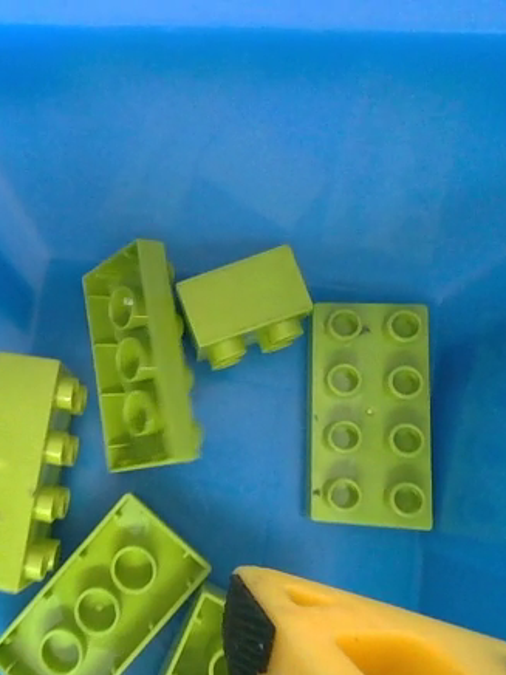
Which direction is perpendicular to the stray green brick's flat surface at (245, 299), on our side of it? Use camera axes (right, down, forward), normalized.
(0.09, -0.17, -0.98)
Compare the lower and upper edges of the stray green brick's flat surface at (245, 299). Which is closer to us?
lower
